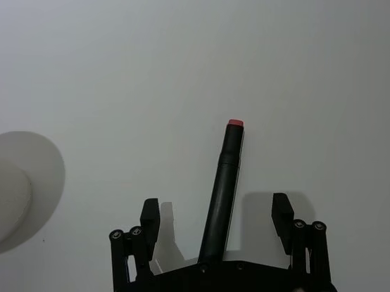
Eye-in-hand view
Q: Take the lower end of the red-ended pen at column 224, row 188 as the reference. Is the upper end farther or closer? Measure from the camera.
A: Farther
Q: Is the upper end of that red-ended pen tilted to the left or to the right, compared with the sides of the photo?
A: Right
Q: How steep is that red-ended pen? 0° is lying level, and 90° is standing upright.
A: 2 degrees
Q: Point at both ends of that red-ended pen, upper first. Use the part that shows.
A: column 235, row 119 and column 211, row 264
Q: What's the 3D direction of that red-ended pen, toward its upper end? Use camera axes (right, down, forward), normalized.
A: [0.21, -0.92, 0.34]
